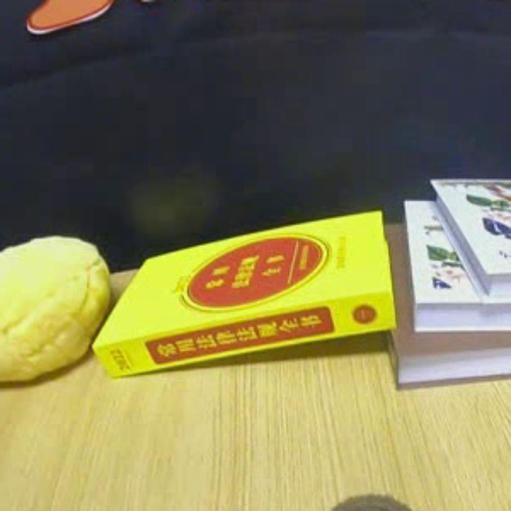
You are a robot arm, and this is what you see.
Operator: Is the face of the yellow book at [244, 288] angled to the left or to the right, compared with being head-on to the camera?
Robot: left
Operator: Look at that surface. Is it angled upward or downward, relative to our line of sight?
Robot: up
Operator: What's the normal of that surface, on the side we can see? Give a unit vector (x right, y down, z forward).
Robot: [-0.27, -0.86, -0.42]
